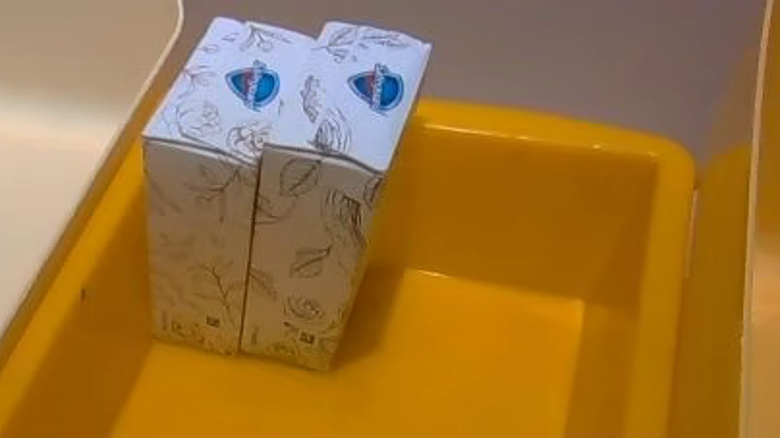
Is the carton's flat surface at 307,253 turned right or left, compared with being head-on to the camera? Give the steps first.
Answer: Normal (right, down, forward): x=-0.19, y=0.65, z=-0.73
Result: left
